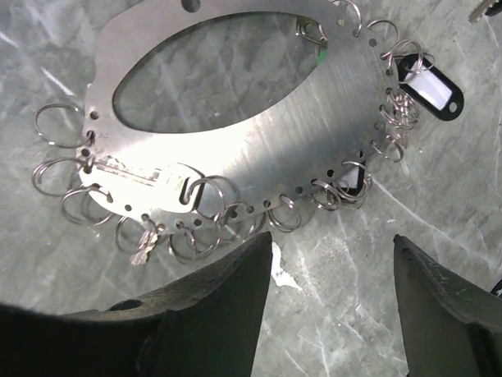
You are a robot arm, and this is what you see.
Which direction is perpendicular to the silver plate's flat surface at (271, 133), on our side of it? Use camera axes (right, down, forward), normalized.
(-0.14, 0.07, -0.99)
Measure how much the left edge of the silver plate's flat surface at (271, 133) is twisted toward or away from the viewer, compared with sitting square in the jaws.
7° toward the viewer
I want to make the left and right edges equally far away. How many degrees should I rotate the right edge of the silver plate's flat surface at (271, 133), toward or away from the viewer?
turn it 5° away from the viewer
